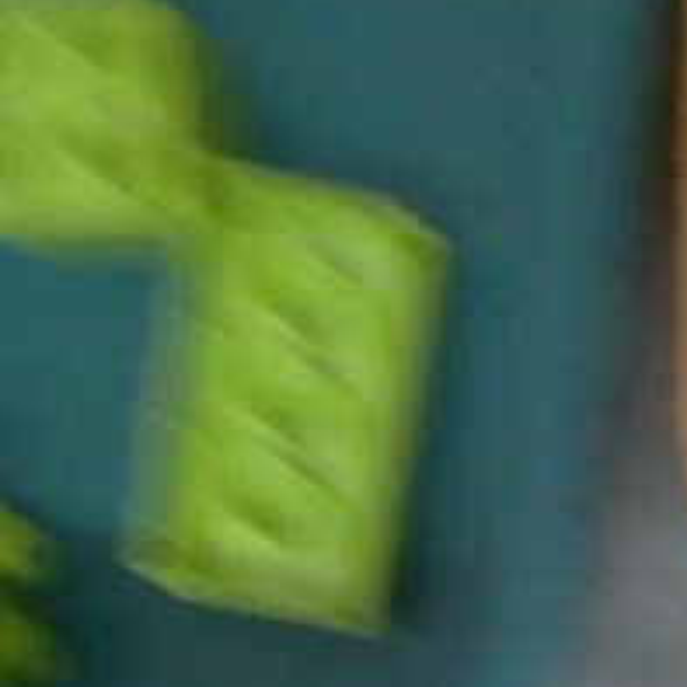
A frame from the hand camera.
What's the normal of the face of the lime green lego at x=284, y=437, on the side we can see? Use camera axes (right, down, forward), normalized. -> [-0.37, -0.19, -0.91]
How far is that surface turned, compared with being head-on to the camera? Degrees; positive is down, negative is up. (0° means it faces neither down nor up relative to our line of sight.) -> -8
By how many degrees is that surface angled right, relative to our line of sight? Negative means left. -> -24
